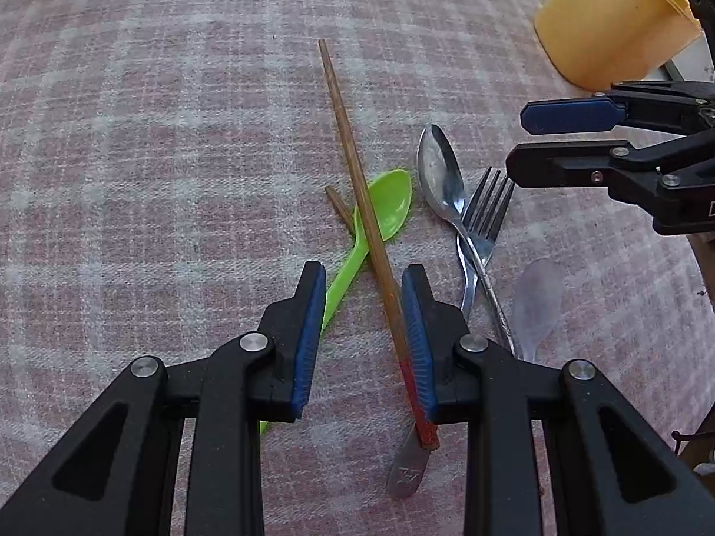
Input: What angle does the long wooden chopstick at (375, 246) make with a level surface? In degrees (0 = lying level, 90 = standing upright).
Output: 1°
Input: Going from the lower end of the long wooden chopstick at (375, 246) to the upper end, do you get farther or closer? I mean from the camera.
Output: Farther
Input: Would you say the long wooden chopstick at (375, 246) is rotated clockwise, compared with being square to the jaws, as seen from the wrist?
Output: No
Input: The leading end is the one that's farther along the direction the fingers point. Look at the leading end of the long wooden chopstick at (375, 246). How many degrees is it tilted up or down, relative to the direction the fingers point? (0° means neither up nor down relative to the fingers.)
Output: 56° up
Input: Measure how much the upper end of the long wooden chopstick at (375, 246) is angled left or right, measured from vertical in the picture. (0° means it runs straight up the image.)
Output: 14° left
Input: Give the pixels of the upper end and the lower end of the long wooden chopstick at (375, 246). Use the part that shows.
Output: (322, 39) and (428, 450)
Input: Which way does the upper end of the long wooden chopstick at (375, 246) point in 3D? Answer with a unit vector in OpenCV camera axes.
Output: (-0.24, -0.97, 0.09)
